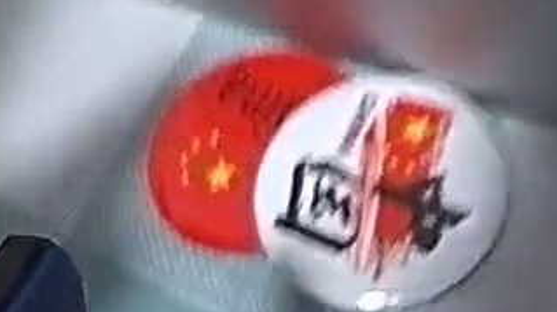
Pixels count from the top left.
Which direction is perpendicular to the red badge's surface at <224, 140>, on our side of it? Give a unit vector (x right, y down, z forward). (-0.38, -0.52, -0.77)
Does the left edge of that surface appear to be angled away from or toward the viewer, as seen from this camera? Away from the viewer
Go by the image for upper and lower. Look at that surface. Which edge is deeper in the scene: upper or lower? The upper edge
